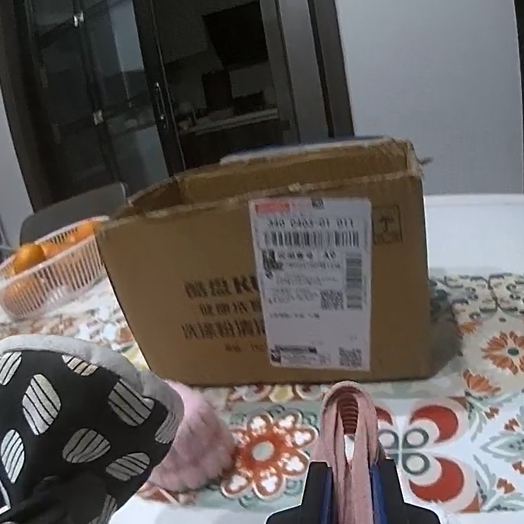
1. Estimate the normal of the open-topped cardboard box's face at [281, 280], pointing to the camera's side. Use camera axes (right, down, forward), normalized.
x=-0.26, y=0.43, z=-0.86
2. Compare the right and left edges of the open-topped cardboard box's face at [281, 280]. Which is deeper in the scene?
Left.
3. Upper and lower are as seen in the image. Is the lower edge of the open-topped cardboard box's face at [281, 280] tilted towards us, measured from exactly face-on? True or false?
False.
